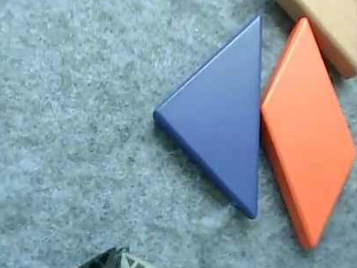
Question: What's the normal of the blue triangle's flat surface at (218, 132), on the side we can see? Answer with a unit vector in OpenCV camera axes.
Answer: (0.14, -0.19, -0.97)

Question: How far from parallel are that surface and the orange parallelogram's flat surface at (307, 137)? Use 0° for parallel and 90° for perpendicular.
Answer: 1°

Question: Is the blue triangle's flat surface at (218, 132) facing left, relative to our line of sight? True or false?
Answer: false

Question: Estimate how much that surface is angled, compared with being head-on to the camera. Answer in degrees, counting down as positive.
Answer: -11

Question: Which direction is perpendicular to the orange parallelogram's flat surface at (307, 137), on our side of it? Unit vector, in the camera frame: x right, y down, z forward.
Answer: (0.15, -0.19, -0.97)

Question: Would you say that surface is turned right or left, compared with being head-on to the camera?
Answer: right

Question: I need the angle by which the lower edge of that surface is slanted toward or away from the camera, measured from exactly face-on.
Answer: toward the camera by 11°

